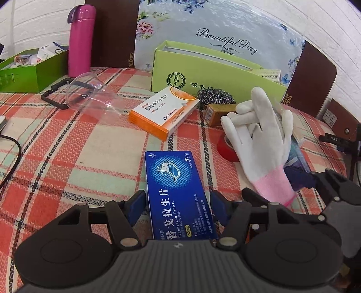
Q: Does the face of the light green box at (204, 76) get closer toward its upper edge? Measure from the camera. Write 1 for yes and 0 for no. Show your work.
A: Normal (right, down, forward): x=-0.04, y=0.69, z=-0.72
Result: 1
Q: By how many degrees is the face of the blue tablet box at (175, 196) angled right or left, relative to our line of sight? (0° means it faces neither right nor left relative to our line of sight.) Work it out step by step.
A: Normal (right, down, forward): x=0.13, y=-0.72, z=-0.69
Result: 7° right
